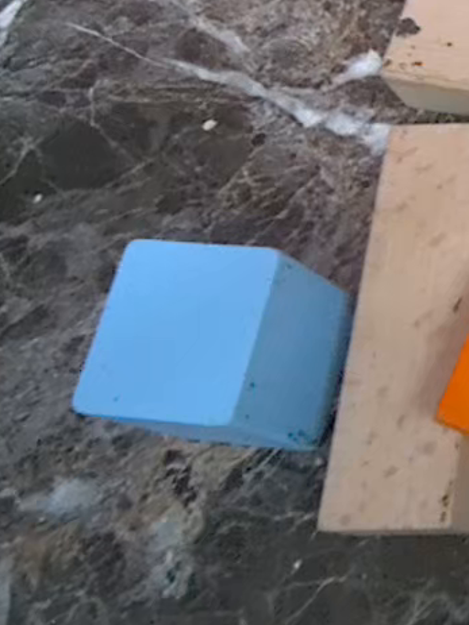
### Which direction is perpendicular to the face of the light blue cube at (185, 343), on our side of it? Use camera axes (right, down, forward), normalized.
[-0.53, -0.26, -0.81]

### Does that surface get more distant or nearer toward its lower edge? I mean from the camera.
Nearer.

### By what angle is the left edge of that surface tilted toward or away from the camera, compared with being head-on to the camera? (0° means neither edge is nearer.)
Away by 35 degrees.

